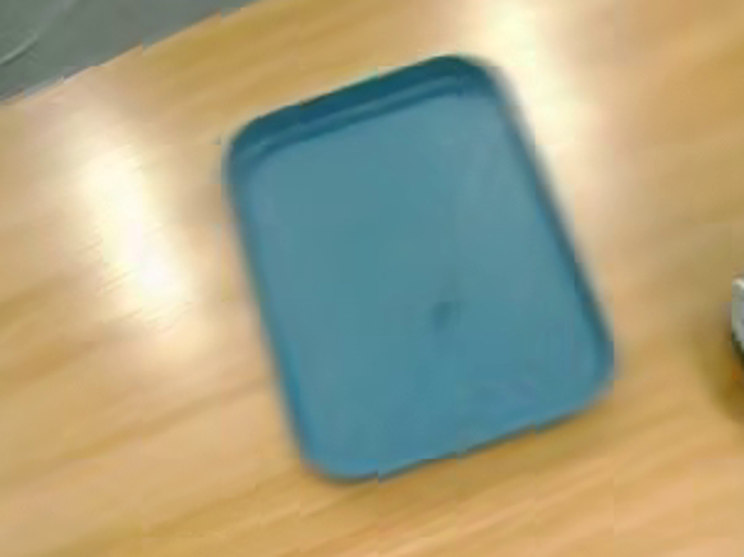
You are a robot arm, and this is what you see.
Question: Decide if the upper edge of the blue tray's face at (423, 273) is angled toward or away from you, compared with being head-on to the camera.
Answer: away

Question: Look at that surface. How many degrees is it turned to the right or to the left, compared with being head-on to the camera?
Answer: 12° left

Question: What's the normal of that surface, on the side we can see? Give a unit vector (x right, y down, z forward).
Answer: (-0.23, -0.61, -0.76)

